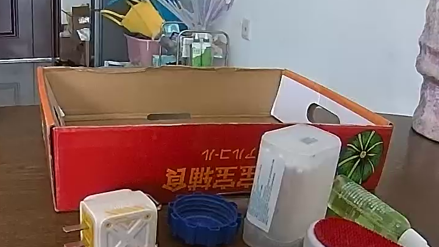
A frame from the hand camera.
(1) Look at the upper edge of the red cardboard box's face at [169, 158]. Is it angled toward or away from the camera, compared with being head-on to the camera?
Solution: toward the camera
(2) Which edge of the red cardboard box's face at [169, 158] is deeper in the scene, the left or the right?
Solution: the right edge
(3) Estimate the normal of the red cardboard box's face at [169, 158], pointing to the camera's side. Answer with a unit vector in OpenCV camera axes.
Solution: [0.39, 0.36, -0.85]
